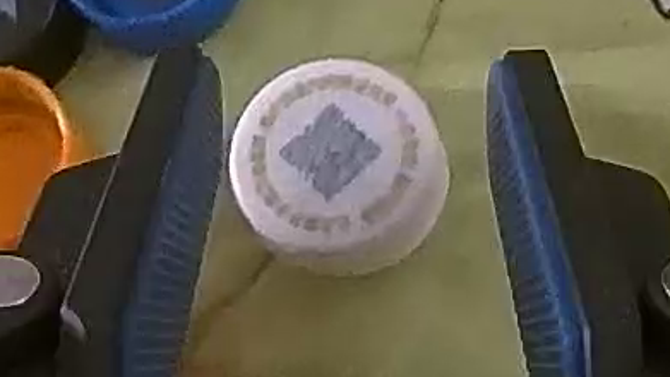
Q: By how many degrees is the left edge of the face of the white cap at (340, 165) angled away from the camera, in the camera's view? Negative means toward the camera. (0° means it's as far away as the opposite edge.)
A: 10
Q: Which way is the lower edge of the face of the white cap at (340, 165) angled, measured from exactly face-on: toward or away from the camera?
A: Toward the camera
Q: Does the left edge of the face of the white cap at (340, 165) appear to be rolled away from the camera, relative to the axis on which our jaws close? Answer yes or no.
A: Yes
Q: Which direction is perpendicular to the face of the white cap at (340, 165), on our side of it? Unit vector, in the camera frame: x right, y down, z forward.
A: [-0.17, -0.29, -0.94]
